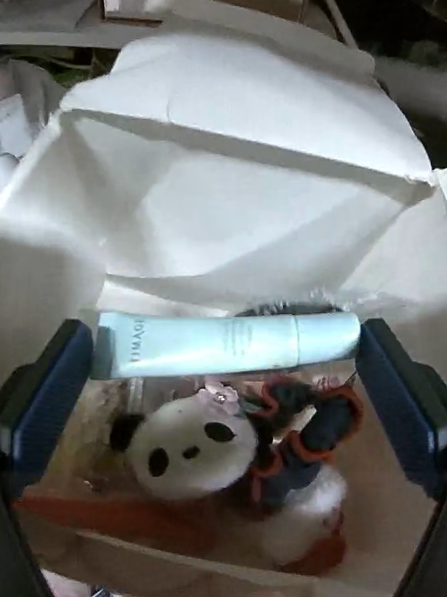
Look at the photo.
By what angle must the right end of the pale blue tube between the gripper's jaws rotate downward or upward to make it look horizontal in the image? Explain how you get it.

Ends: right (360, 337); left (92, 347)
Result: Turn it 2° down

